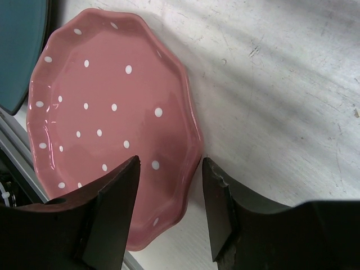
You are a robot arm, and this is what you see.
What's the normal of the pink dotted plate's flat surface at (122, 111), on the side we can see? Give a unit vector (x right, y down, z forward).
[-0.46, 0.09, -0.88]
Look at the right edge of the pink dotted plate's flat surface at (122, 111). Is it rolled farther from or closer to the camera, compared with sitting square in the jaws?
closer to the camera
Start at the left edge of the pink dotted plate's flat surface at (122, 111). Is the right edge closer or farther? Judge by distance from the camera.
closer
